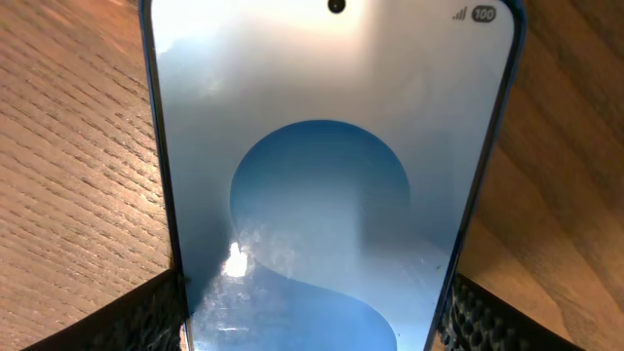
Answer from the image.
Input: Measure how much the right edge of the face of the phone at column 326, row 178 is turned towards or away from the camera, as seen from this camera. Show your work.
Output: Normal (right, down, forward): [0.00, 0.38, -0.92]
Result: Away by 2°
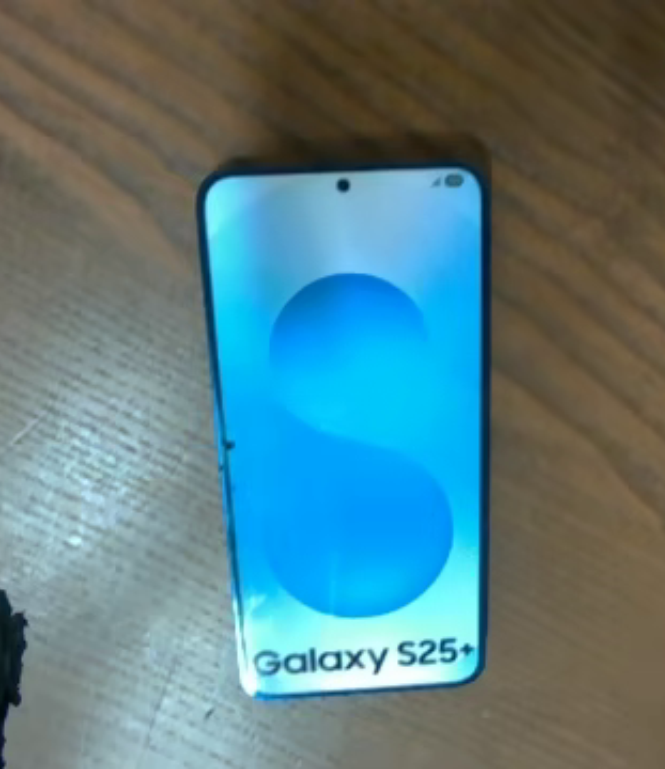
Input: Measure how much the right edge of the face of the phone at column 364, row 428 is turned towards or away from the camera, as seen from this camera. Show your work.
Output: Normal (right, down, forward): [0.03, 0.25, -0.97]
Result: Away by 4°
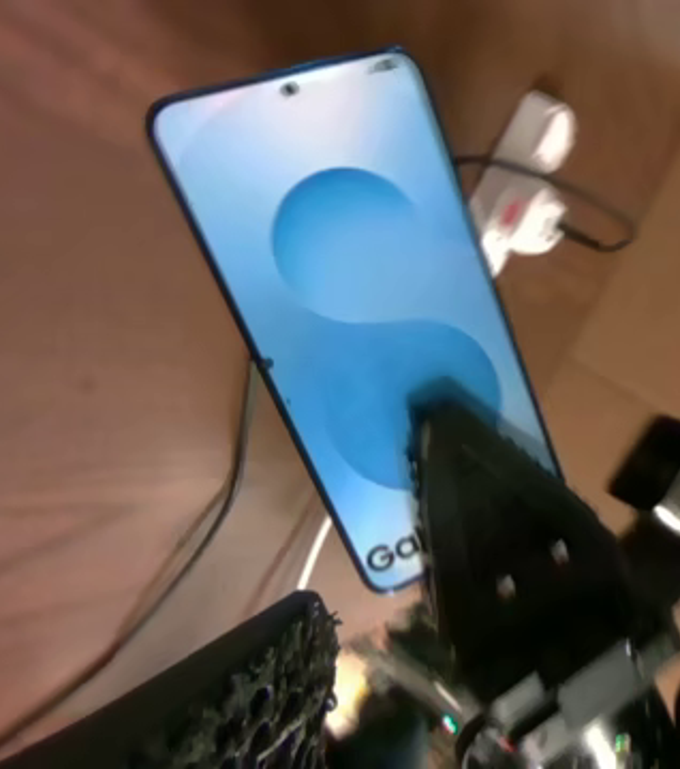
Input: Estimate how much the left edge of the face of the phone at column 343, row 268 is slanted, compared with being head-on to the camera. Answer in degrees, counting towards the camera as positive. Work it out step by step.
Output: Normal (right, down, forward): [0.07, 0.19, -0.98]
Result: 4
